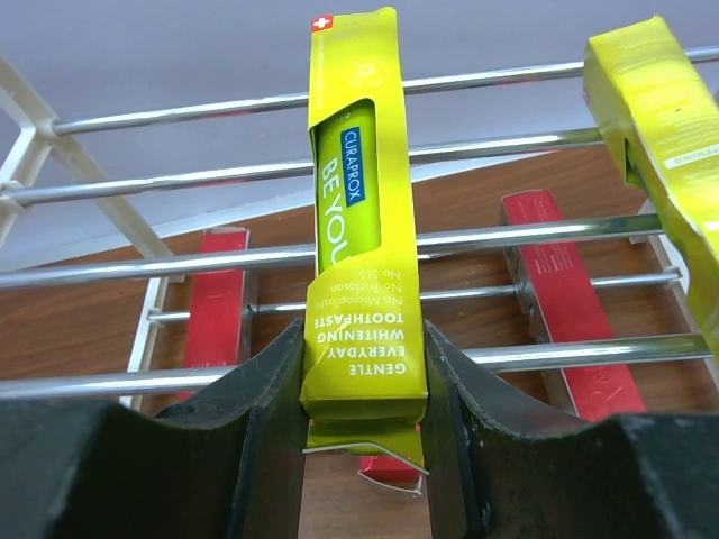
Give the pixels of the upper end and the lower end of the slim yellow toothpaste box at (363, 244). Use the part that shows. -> (357, 8) and (368, 465)
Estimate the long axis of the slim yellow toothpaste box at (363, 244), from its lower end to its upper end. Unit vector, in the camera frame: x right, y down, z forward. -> [-0.02, -0.89, 0.46]
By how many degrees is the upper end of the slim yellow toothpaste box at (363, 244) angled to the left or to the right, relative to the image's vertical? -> 1° left
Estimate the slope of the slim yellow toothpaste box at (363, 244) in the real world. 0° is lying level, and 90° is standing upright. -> 5°
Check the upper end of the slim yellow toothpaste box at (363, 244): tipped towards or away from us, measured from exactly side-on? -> away
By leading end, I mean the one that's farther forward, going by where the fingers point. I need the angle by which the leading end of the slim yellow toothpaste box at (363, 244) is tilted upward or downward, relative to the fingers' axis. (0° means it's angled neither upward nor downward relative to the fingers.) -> 13° up
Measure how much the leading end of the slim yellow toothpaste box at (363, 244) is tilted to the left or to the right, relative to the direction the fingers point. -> 2° left
